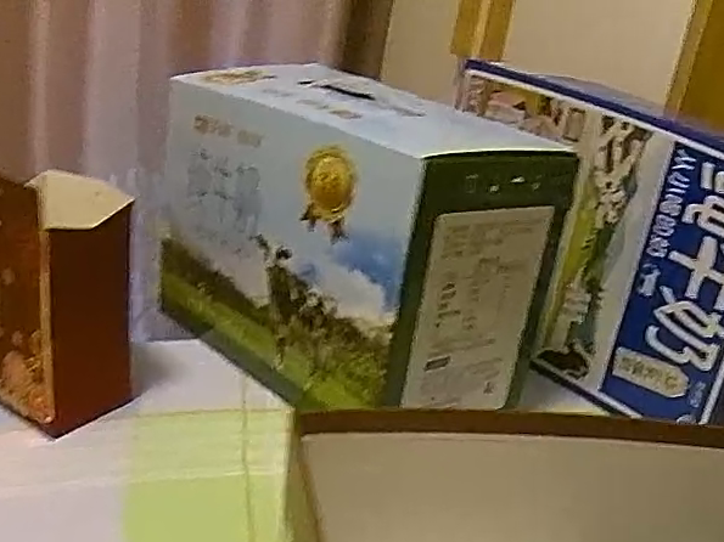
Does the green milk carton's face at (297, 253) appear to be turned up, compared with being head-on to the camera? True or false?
False
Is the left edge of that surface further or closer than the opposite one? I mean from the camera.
Further
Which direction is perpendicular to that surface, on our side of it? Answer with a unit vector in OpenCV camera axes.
x=-0.77, y=0.14, z=-0.62
